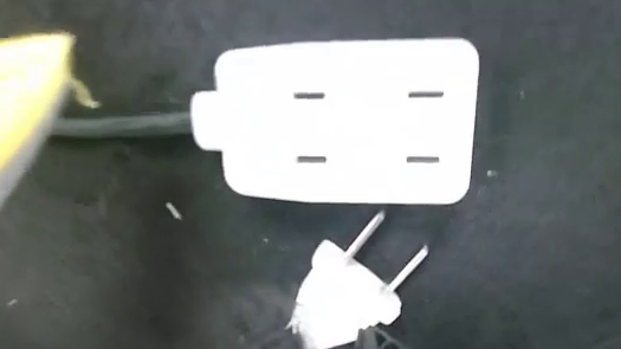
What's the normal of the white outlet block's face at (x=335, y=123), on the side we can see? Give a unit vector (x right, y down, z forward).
(-0.16, 0.14, -0.98)
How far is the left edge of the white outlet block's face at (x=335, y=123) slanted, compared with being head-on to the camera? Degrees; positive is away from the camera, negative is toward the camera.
7
